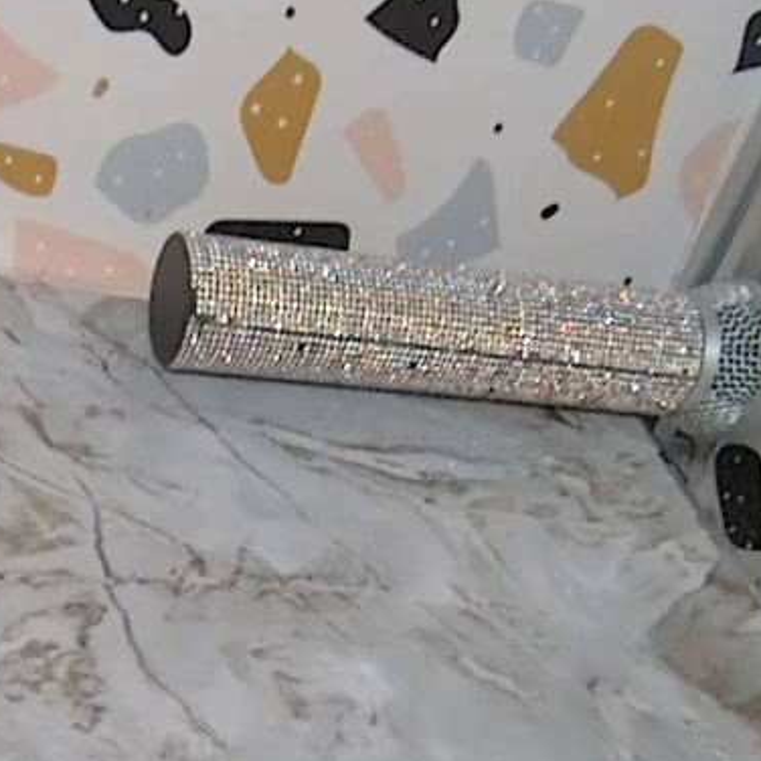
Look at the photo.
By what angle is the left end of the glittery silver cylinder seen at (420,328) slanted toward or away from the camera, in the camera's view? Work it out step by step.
Ends: left (152,292); right (711,366)
Axis, right to left (right, down, forward): x=-0.88, y=-0.12, z=-0.45
Result: toward by 29 degrees
